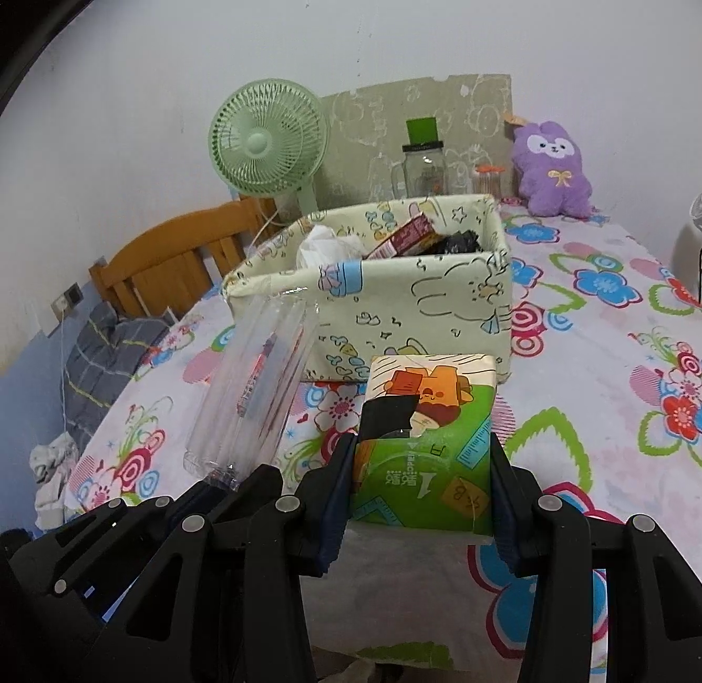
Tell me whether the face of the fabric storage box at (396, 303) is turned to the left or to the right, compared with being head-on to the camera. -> To the left
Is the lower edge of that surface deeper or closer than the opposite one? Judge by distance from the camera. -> Deeper
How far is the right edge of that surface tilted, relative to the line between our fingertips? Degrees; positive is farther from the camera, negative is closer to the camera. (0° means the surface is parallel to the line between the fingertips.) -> -6
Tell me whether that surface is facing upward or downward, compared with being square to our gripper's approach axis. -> Downward
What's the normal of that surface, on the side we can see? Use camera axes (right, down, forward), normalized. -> [-0.26, 0.64, -0.72]
